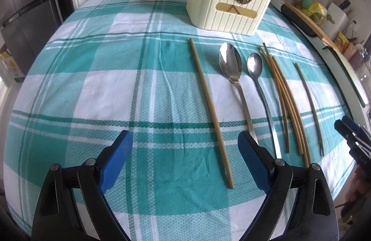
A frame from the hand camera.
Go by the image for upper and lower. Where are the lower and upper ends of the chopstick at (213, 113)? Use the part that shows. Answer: (232, 189) and (189, 38)
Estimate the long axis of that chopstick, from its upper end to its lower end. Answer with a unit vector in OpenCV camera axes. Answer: [0.18, 0.92, -0.35]
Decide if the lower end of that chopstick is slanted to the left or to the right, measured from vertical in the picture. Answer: To the right
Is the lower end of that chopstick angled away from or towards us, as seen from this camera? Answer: Towards us
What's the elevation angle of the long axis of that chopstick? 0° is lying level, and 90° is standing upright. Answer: 0 deg
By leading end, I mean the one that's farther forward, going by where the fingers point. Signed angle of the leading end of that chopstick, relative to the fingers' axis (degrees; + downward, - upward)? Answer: -43
